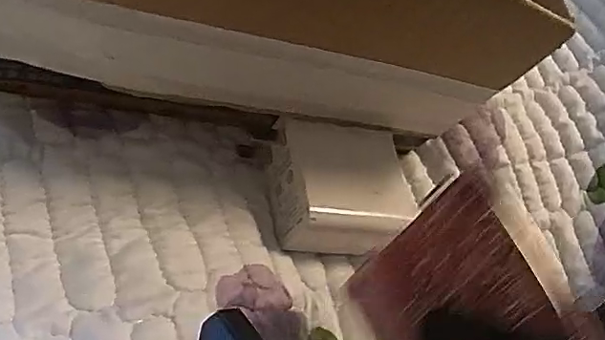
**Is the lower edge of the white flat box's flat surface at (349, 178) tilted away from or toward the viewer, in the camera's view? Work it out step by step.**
Normal (right, down, forward): (0.46, -0.46, -0.76)
Result: Toward.

